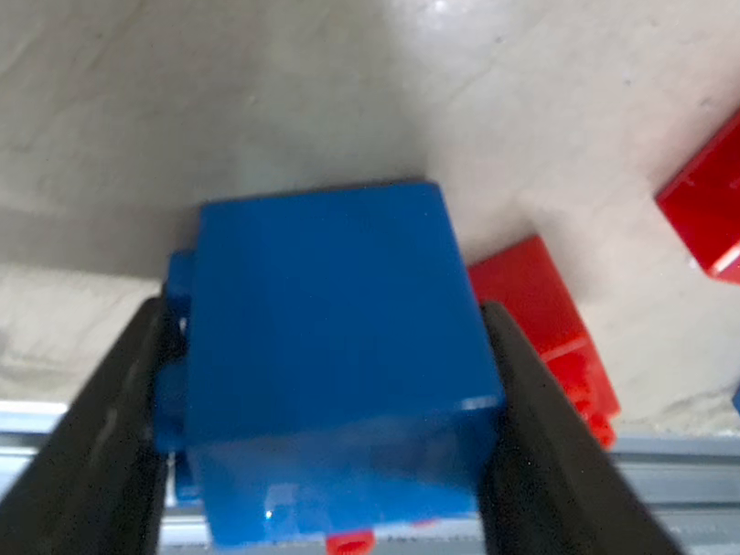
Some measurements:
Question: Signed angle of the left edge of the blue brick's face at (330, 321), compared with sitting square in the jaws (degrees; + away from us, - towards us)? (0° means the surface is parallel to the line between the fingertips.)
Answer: 1

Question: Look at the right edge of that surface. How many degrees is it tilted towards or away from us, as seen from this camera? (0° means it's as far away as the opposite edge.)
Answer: 0 degrees.

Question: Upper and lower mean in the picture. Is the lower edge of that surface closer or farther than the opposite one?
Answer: Closer.

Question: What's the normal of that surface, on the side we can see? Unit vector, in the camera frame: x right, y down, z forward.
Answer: (0.04, -0.48, -0.88)

